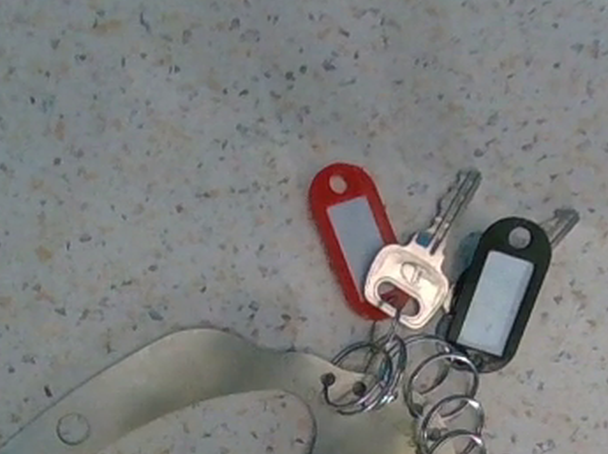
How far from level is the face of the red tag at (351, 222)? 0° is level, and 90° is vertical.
1 degree
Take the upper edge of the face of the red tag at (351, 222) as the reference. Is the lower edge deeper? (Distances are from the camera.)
no
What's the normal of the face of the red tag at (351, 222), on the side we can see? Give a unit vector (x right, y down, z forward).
(0.06, -0.15, -0.99)
